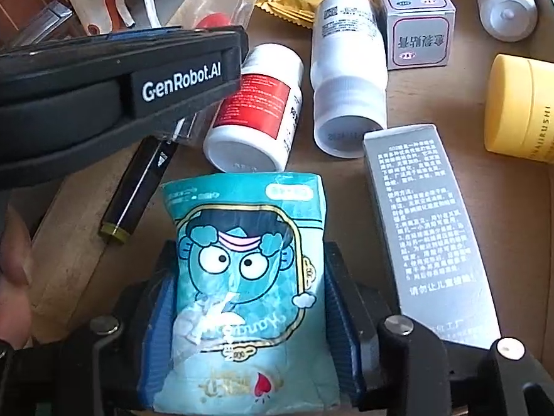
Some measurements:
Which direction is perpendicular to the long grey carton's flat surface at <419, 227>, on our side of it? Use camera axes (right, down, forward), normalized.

x=-0.17, y=-0.45, z=-0.88

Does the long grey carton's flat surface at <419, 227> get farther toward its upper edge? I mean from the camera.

yes

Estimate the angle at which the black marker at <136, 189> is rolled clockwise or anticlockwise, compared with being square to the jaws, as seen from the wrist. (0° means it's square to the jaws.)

27° clockwise

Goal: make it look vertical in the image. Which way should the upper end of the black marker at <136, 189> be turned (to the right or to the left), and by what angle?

turn it 27° to the left

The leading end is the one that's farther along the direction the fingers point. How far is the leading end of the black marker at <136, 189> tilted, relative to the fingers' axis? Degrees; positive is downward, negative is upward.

-46

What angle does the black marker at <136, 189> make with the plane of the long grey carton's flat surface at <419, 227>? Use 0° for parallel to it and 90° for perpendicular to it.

1°

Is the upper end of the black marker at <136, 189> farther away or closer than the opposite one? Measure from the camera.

farther away

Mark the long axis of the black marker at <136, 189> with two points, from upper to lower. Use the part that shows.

<164, 135> and <109, 242>

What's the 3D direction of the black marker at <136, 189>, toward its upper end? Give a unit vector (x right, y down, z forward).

x=0.32, y=-0.88, z=0.36

